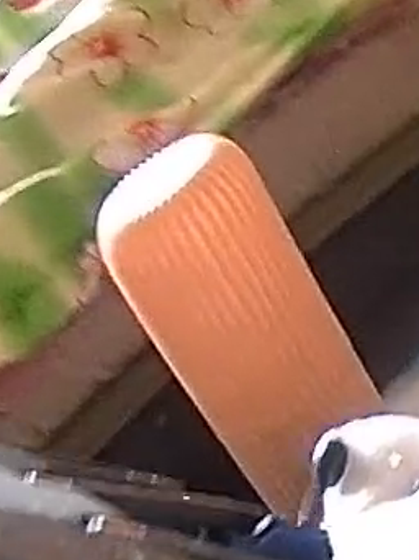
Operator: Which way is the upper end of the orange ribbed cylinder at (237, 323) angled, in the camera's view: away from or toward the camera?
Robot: toward
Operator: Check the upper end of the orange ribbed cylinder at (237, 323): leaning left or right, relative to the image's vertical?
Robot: left
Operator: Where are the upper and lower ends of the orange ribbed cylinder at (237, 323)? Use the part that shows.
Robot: (147, 159) and (336, 484)
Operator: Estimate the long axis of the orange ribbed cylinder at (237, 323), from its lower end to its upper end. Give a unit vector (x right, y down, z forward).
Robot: (-0.51, -0.78, -0.36)
